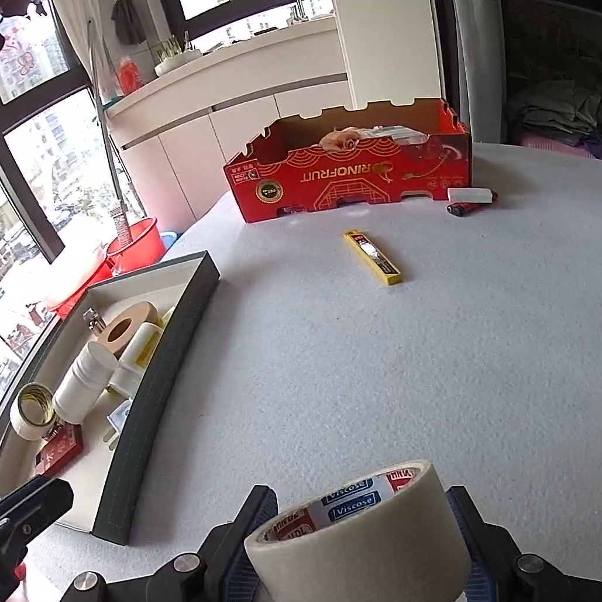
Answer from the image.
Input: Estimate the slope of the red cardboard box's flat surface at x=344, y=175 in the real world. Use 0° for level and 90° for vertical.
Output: 89 deg
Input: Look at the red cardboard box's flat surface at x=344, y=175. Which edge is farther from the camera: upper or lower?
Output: Lower
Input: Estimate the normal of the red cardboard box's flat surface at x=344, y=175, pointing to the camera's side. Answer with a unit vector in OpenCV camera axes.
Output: (-0.16, 0.69, -0.71)
